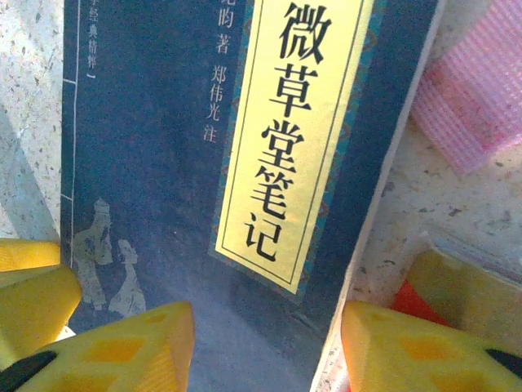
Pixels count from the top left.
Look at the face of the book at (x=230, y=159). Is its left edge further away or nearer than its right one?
further away
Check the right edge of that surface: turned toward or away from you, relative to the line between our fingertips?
toward
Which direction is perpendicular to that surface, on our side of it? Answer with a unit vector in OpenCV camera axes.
[-0.52, 0.20, -0.83]
